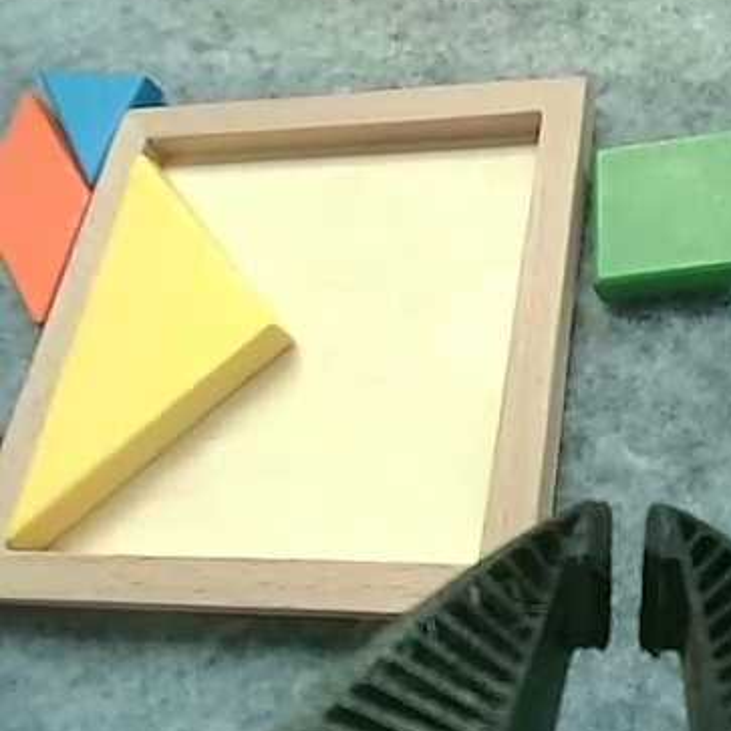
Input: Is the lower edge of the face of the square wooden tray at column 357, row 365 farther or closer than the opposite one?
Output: Closer.
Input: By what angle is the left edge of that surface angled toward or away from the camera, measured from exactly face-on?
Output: Away by 29°.
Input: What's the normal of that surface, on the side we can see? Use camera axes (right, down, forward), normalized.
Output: x=-0.44, y=-0.41, z=-0.80
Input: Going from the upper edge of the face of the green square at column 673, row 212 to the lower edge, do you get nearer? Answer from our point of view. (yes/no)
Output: Yes.
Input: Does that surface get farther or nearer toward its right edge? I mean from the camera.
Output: Nearer.
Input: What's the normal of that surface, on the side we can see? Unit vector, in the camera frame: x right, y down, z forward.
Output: x=-0.46, y=-0.40, z=-0.79
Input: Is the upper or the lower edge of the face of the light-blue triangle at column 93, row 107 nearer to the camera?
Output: Lower.
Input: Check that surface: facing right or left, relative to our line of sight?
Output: Left.
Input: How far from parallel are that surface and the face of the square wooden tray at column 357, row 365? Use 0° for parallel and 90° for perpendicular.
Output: 2°.
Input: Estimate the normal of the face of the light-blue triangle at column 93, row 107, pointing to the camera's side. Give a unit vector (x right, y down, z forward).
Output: x=-0.44, y=-0.38, z=-0.81
